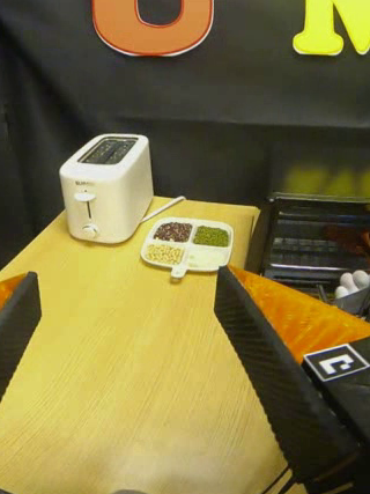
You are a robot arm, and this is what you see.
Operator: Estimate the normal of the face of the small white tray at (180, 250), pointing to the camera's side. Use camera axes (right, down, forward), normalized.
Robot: [0.05, -0.76, -0.65]
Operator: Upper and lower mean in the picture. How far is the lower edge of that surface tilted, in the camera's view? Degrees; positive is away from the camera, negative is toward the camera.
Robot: -49
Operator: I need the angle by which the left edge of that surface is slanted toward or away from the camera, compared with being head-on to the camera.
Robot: 4 degrees toward the camera
